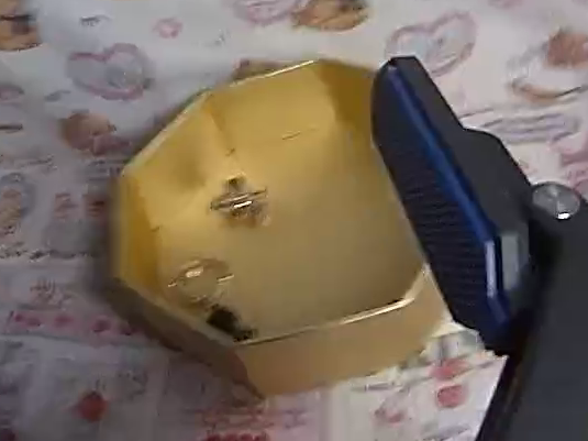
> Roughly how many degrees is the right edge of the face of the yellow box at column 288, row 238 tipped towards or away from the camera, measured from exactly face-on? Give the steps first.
Normal (right, down, forward): x=-0.18, y=-0.57, z=-0.80
Result: 13 deg towards the camera.
